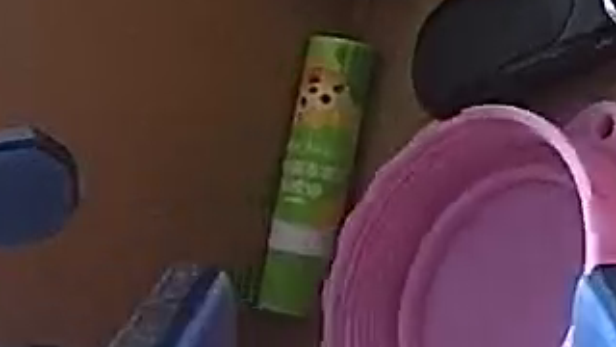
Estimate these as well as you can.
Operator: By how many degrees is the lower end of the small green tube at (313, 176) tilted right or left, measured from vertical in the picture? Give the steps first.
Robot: Ends: lower (280, 318); upper (347, 34)
Result: left by 13 deg
